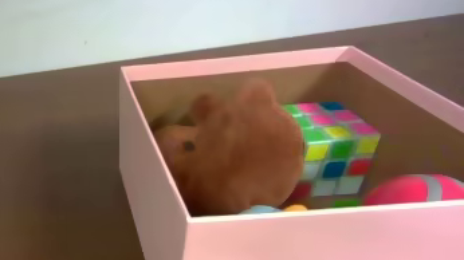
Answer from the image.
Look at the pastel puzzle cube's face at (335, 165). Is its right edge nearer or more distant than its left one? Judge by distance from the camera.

more distant

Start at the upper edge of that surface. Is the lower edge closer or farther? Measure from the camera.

farther

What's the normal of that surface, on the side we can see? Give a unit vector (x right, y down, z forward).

(0.38, 0.52, -0.76)

